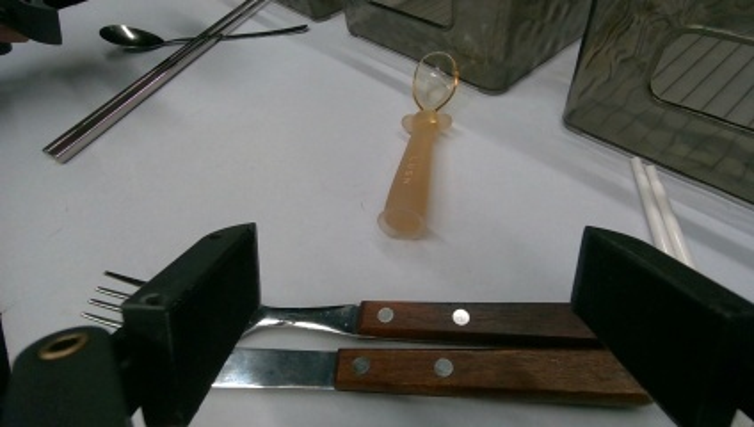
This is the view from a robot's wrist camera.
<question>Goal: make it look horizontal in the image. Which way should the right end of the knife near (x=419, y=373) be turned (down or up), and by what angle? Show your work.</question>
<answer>Ends: right (x=645, y=379); left (x=217, y=365)
Result: turn it 2 degrees up</answer>
